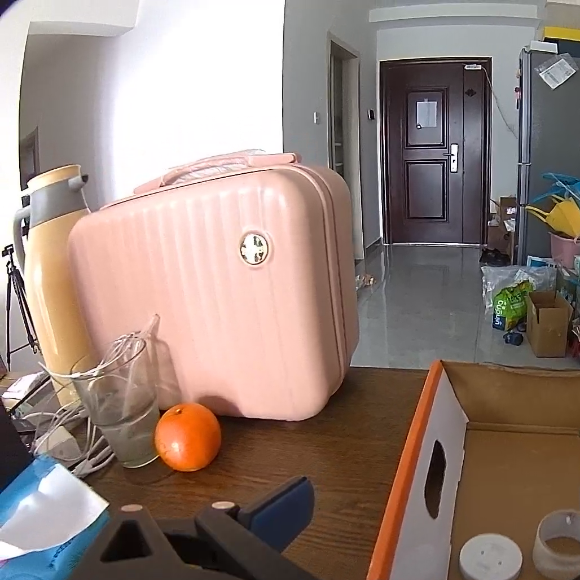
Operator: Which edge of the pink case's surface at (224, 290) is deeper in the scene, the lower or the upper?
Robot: the lower edge
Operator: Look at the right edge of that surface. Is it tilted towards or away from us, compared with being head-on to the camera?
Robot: towards us
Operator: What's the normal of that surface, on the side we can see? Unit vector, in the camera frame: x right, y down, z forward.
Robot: [-0.36, 0.32, -0.88]
